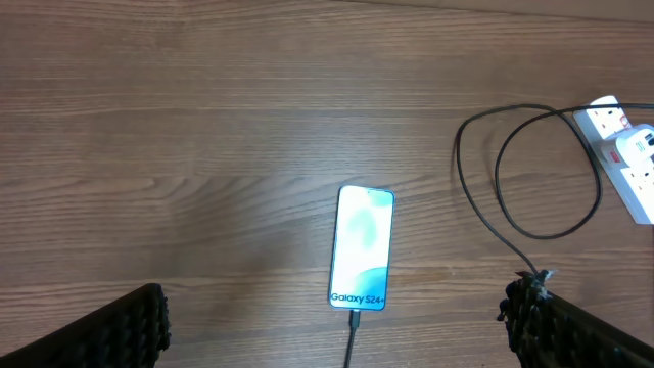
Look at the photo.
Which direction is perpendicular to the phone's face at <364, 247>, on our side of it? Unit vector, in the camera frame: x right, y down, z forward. [0.14, -0.10, -0.98]
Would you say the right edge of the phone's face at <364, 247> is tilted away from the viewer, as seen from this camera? yes
